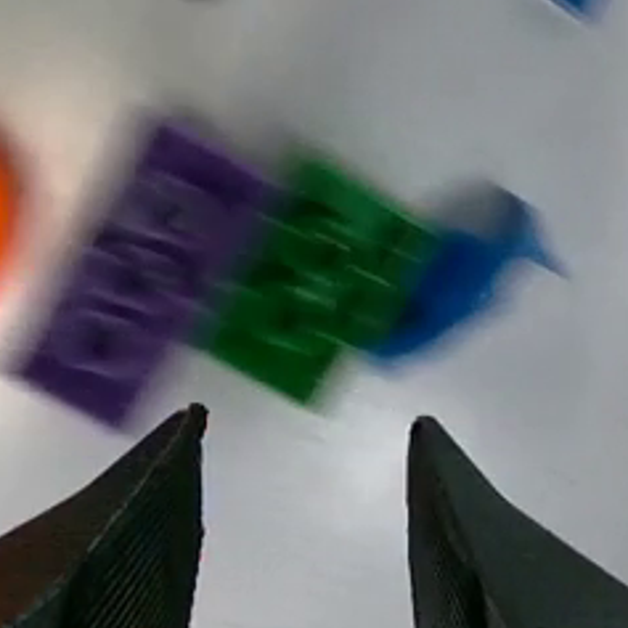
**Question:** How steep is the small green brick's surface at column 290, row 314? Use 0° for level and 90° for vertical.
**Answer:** 3°

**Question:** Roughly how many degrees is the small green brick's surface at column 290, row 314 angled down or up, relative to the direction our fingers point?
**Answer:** 40° up

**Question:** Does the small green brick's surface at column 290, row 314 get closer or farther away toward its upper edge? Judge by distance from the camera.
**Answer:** closer

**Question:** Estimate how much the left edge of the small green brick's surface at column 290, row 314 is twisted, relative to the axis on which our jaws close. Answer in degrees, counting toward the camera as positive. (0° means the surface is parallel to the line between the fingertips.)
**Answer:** 6

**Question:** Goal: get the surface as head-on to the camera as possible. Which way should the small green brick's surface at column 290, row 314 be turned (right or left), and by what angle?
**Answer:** turn it 3° left

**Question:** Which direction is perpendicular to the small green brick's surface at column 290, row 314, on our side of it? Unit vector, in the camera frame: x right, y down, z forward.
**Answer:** [0.07, 0.18, -0.98]

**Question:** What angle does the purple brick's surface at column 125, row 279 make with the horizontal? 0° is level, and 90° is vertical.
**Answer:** 5°

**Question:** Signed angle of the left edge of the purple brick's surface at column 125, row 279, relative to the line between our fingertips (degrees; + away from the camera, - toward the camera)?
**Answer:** -5

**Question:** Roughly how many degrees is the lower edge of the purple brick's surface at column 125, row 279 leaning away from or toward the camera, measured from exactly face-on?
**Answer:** 8° away

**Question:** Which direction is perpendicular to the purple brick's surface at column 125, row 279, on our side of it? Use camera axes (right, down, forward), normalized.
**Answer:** [0.05, 0.16, -0.99]

